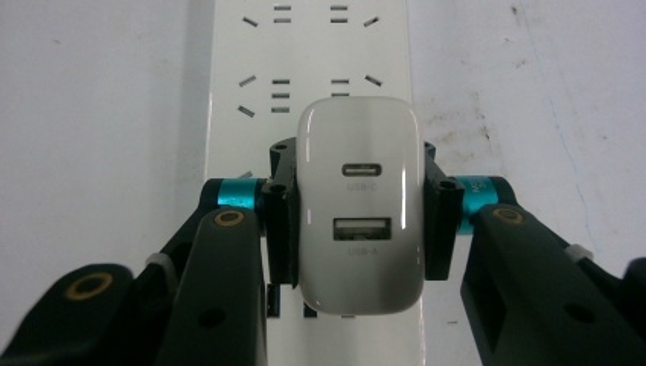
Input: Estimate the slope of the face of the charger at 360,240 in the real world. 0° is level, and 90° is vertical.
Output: 10°
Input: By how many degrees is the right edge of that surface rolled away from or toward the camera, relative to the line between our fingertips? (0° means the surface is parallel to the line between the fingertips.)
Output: Toward the camera by 4°
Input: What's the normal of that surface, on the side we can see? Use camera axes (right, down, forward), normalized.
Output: (-0.06, -0.02, -1.00)
